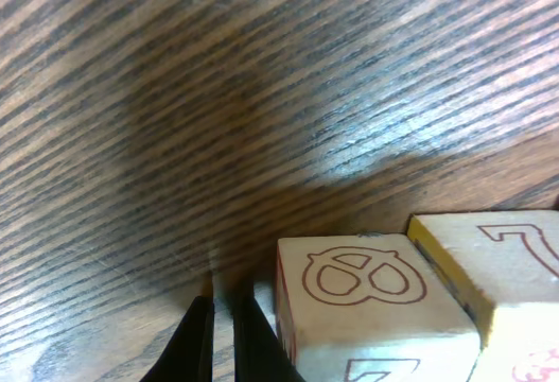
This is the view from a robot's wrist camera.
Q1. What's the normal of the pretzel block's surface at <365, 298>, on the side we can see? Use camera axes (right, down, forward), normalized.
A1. x=-0.02, y=-0.87, z=-0.50

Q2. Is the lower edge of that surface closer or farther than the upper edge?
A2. Closer.

